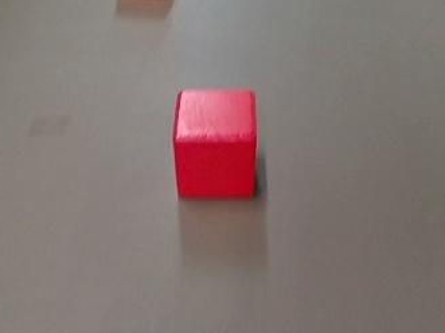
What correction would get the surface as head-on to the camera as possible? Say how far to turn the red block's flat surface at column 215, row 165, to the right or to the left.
0°
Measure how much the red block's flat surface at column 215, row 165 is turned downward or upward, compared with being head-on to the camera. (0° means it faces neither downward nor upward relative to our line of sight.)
36° down
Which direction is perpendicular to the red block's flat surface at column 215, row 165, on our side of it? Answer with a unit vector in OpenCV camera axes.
x=0.01, y=0.59, z=-0.81
